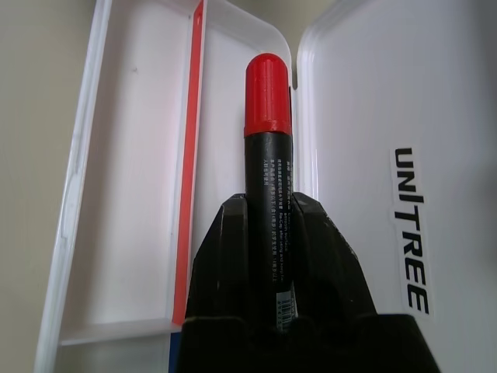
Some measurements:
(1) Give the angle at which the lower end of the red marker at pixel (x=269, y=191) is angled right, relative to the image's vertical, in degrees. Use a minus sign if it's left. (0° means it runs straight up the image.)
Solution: 1
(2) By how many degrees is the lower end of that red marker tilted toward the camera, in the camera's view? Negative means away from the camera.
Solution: 5
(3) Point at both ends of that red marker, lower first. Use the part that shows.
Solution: (x=273, y=330) and (x=266, y=53)
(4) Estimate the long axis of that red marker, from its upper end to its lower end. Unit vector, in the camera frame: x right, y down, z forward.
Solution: x=0.02, y=1.00, z=-0.09
